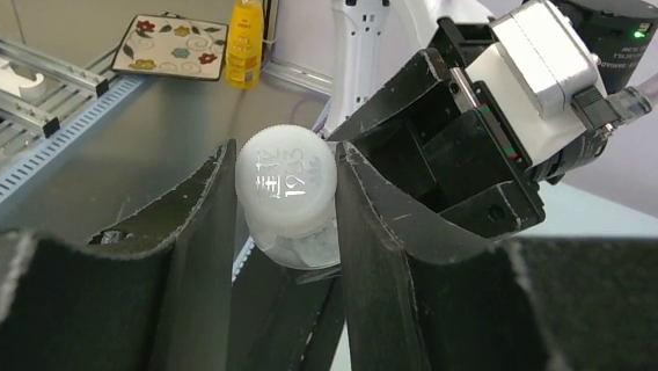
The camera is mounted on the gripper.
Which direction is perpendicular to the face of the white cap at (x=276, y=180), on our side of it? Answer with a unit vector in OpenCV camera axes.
(0.13, -0.29, -0.95)
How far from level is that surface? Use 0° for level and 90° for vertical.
23 deg.
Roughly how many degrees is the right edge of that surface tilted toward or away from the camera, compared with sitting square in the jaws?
Away from the camera by 4 deg.
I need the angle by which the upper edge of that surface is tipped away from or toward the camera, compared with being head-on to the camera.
Away from the camera by 17 deg.
